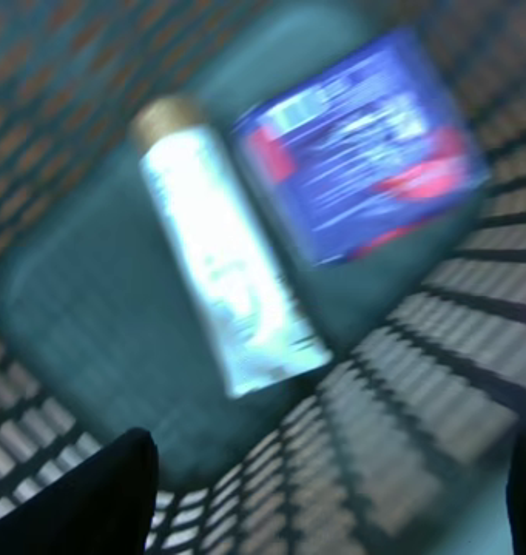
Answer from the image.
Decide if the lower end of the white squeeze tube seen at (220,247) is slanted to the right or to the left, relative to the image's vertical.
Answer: Right.
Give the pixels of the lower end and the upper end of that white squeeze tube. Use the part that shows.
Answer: (272,387) and (165,97)
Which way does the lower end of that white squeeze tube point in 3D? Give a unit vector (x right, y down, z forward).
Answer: [0.34, 0.94, -0.05]
